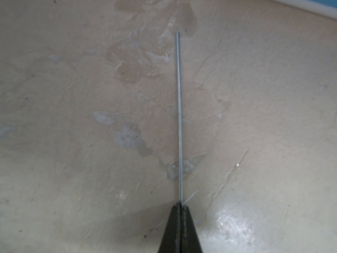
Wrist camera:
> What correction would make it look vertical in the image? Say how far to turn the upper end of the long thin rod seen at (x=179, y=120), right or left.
Turn it right by 1 degree
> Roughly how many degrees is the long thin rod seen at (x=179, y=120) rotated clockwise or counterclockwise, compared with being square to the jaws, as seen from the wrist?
Counterclockwise by 1 degree
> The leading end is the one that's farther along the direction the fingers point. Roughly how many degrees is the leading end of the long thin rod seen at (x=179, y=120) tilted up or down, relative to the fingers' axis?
Up by 66 degrees
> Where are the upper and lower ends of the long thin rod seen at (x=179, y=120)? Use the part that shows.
(x=177, y=31) and (x=181, y=203)
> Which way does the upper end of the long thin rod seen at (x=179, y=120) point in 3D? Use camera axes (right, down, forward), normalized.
x=-0.03, y=-1.00, z=-0.03
